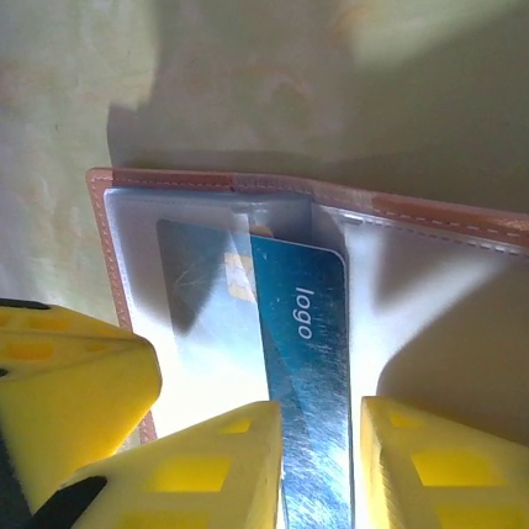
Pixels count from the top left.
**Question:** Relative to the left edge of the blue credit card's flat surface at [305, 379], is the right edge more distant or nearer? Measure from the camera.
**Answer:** Nearer.

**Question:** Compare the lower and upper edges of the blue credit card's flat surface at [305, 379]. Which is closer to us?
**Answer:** Upper.

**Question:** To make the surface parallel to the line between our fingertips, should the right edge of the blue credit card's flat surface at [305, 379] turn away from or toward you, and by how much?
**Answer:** Turn it away from me by 27 deg.

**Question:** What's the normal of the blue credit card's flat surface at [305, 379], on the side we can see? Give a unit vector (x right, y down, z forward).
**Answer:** (-0.54, 0.39, -0.75)

